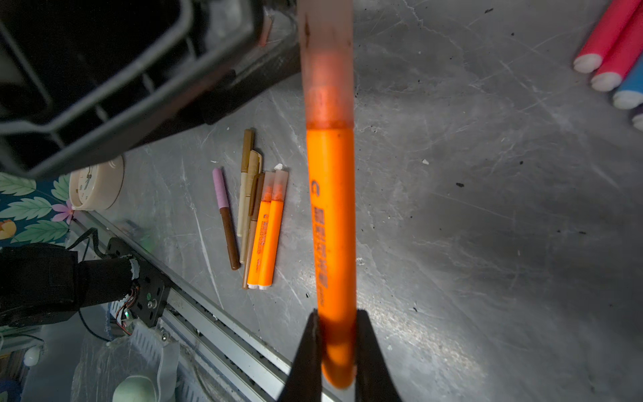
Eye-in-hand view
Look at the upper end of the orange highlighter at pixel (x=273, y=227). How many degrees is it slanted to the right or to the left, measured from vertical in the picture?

to the right by 9°

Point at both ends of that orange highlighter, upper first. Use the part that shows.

(x=282, y=170) and (x=264, y=289)

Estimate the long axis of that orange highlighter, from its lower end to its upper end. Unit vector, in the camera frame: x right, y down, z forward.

x=0.14, y=-0.99, z=0.06

